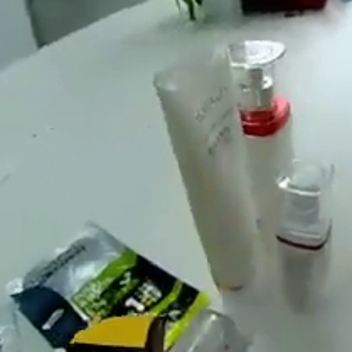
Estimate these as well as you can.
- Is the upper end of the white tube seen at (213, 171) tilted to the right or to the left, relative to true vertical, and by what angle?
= left by 1°
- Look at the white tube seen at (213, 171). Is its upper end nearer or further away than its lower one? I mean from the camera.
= nearer
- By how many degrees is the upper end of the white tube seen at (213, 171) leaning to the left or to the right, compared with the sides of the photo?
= left by 12°
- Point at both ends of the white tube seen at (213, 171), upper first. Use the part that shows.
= (190, 54) and (240, 288)
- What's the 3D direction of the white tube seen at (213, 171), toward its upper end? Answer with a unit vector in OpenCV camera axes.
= [-0.23, -0.80, -0.55]
